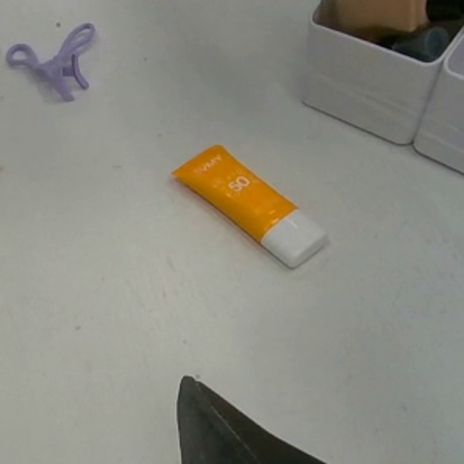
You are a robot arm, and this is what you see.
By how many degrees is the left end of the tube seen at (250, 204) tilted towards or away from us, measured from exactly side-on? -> Away from us by 29°
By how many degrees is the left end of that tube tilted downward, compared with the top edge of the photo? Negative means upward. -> -39
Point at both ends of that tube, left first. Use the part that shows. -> (187, 153) and (315, 256)
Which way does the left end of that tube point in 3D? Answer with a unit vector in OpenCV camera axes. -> (-0.66, -0.58, 0.47)
